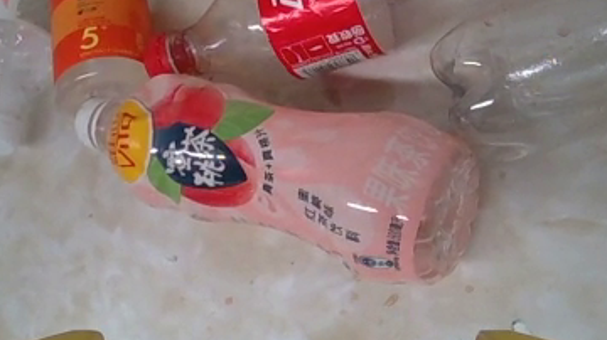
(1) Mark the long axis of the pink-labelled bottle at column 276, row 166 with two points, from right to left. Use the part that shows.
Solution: column 473, row 224 and column 79, row 108
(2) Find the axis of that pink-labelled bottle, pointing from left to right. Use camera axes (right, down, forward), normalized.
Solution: x=0.84, y=0.24, z=-0.48
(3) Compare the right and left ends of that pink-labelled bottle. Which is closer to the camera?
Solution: the right end
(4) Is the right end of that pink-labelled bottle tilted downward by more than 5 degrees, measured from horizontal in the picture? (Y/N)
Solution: Y
